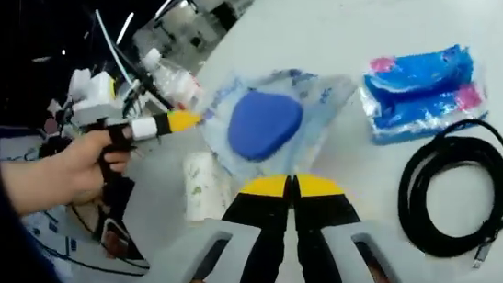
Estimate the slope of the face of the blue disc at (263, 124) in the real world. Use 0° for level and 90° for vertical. 10 degrees
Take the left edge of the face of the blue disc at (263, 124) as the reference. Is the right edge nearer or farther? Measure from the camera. Nearer
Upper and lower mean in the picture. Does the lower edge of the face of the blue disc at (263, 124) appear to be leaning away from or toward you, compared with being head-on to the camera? Toward
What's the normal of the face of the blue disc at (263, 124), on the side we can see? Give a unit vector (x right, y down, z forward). [-0.72, -0.39, -0.57]
